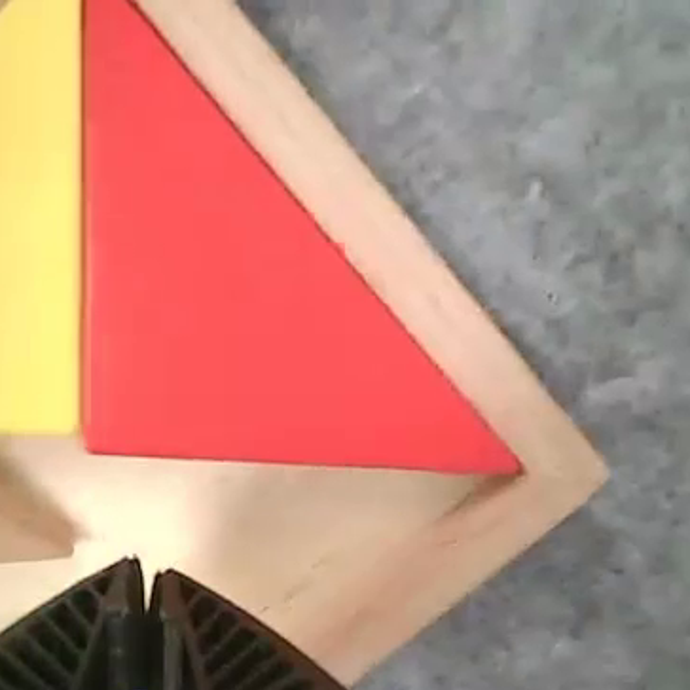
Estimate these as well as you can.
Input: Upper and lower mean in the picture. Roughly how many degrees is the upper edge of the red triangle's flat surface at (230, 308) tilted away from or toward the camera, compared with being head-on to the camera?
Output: toward the camera by 3°
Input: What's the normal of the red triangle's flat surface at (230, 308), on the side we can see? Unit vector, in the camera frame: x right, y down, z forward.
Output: [0.21, 0.09, -0.97]
